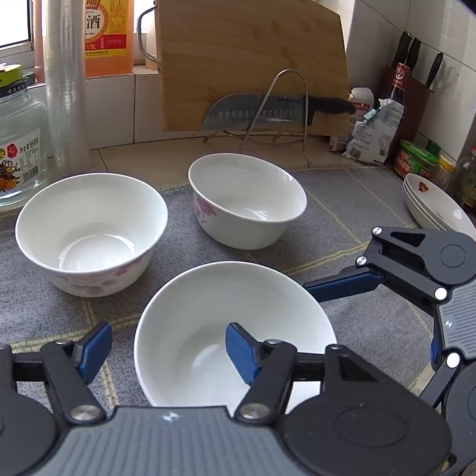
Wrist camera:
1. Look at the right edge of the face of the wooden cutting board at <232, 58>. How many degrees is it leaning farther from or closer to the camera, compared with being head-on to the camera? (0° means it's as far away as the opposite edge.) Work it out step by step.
Normal (right, down, forward): [0.56, 0.32, -0.77]
Result: Farther from the camera by 35°.
